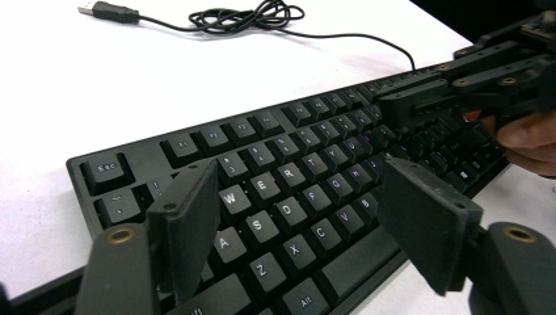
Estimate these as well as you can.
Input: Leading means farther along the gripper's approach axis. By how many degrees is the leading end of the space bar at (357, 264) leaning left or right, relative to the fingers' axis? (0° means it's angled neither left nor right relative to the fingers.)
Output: 52 deg right
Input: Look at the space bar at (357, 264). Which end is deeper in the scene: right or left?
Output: Right
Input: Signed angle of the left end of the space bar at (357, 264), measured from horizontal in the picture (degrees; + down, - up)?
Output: 39
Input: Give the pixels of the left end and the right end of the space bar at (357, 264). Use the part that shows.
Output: (322, 292) and (391, 237)
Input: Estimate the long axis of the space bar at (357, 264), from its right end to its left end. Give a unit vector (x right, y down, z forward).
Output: x=-0.78, y=0.29, z=-0.55
